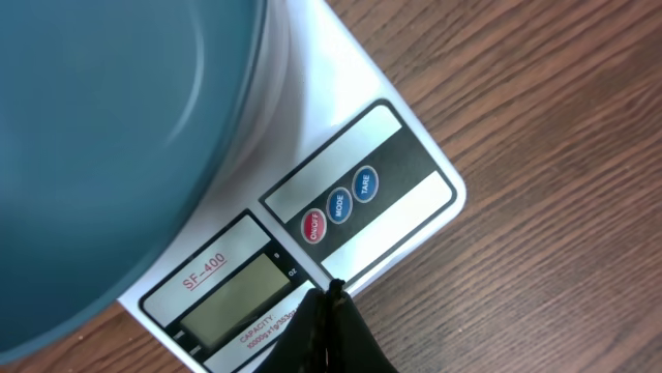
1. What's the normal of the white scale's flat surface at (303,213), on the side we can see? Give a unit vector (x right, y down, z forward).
x=0.04, y=0.17, z=-0.98
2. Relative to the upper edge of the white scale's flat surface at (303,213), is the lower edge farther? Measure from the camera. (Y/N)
Y
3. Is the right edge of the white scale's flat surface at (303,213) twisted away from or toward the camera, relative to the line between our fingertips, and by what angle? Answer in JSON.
{"direction": "away", "degrees": 3}
